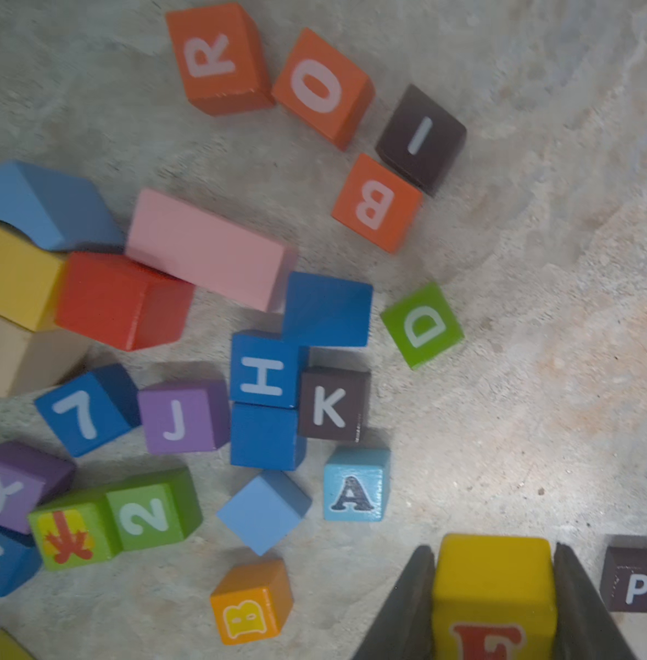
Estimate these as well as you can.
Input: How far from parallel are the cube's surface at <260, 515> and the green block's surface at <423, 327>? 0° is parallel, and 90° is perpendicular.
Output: 1°.
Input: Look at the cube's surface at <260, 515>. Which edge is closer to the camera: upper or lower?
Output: Upper.
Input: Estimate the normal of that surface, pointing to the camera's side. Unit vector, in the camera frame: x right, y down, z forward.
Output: (-0.32, 0.14, -0.94)
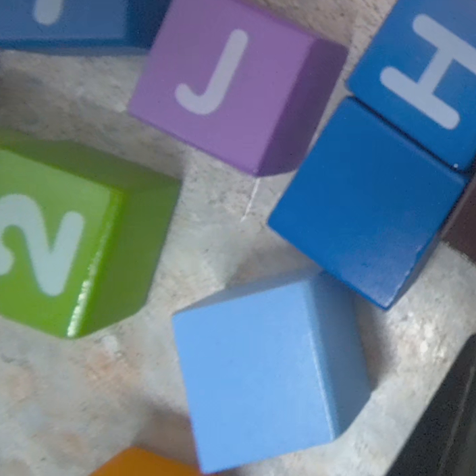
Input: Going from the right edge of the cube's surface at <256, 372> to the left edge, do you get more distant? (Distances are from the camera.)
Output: Yes.
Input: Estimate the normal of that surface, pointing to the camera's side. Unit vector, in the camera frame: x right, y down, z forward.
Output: (-0.60, 0.22, -0.77)
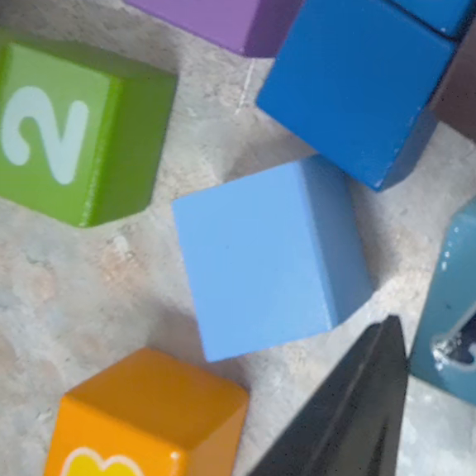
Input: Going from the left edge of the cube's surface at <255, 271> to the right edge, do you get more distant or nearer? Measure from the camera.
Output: Nearer.
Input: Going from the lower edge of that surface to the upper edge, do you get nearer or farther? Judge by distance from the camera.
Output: Nearer.
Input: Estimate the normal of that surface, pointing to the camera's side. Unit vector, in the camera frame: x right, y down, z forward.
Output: (-0.61, 0.28, -0.74)
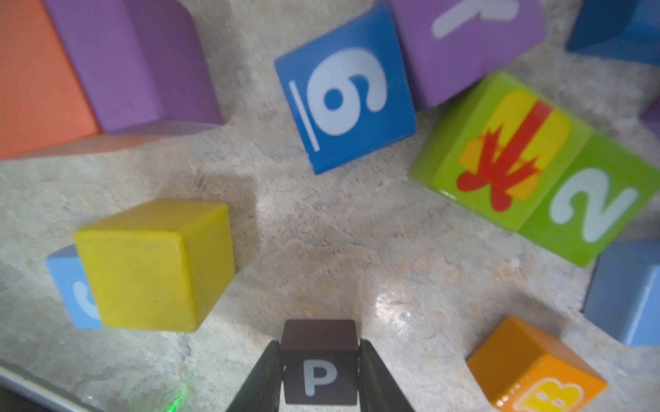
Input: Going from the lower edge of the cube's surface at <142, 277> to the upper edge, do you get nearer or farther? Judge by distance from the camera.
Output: Nearer.
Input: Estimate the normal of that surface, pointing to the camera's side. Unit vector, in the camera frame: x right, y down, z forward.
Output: (0.01, 0.27, -0.96)
